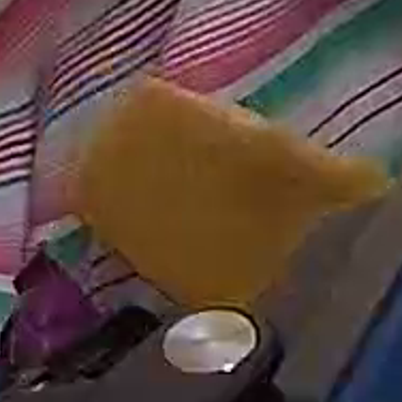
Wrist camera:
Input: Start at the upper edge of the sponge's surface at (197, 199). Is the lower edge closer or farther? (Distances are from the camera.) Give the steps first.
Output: Normal (right, down, forward): [-0.63, -0.27, -0.73]
Result: Closer.
